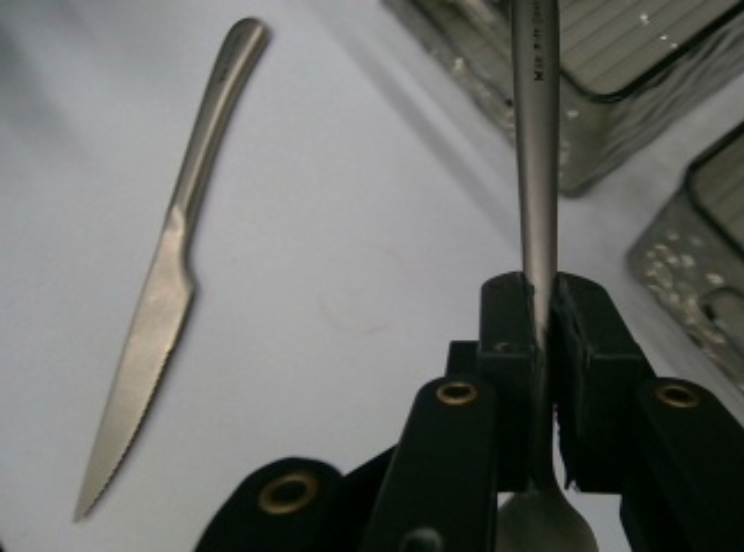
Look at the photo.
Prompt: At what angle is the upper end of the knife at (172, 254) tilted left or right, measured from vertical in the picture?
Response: 16° right

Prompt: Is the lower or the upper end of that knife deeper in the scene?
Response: The upper end

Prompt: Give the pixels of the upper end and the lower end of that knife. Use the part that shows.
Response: (242, 13) and (96, 520)

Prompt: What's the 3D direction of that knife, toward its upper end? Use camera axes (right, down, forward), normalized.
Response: (0.18, -0.97, 0.18)

